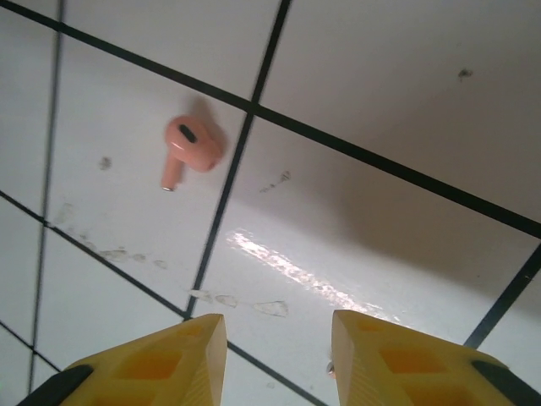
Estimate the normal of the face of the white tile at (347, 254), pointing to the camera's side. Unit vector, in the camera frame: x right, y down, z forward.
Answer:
x=-0.39, y=0.23, z=-0.89
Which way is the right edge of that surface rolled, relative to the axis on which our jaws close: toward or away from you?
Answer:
toward
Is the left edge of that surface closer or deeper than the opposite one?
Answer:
deeper
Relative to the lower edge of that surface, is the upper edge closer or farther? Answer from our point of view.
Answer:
closer
